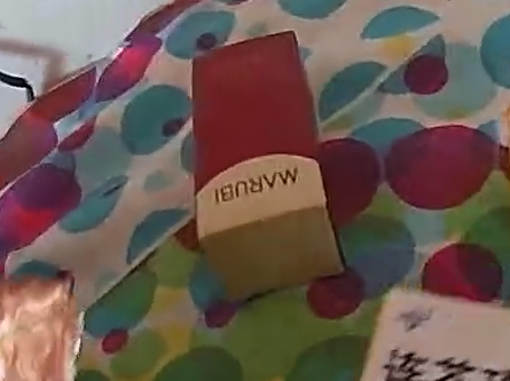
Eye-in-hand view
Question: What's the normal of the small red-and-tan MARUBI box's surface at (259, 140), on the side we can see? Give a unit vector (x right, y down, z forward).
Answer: [-0.26, -0.62, -0.74]

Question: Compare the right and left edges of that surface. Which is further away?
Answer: left

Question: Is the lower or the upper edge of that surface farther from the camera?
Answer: upper

